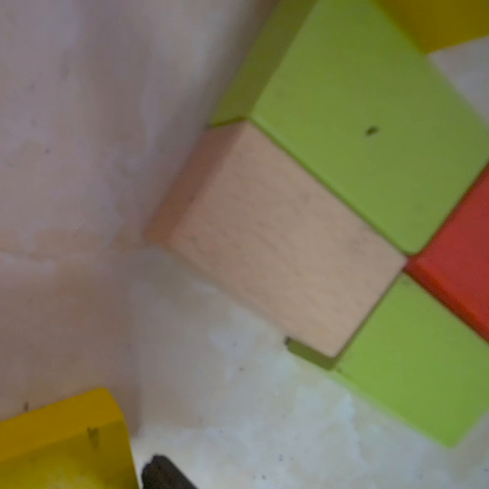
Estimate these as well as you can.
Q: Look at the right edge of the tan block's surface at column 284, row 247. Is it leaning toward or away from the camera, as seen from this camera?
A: away
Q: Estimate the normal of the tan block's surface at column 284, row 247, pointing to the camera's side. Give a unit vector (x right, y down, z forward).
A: (0.64, 0.17, -0.75)
